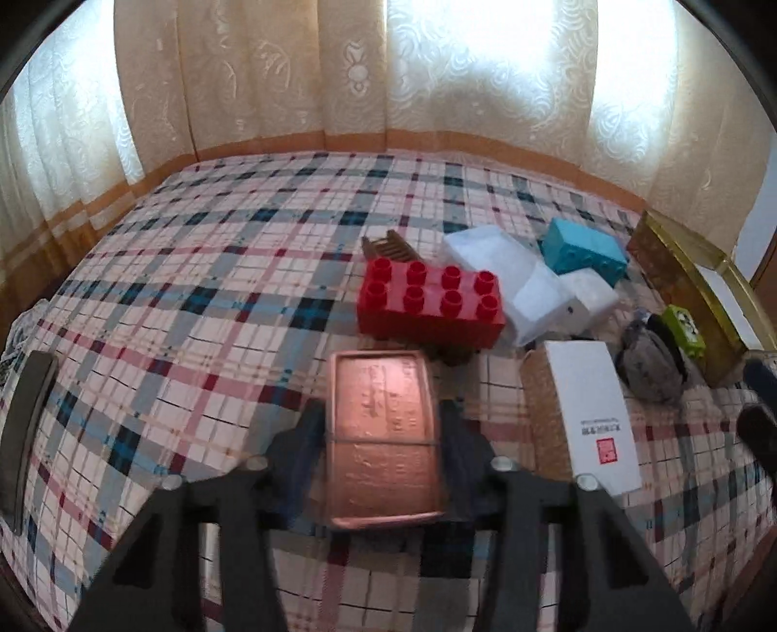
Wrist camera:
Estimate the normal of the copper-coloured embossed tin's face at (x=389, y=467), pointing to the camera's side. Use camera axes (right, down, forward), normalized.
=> (0.06, -0.63, -0.77)
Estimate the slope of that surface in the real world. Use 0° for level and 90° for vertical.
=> 3 degrees.
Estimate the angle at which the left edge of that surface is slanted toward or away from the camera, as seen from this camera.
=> Toward the camera by 4 degrees.
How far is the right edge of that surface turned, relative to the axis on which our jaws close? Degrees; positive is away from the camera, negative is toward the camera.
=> 1
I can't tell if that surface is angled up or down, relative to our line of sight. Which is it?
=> Up.
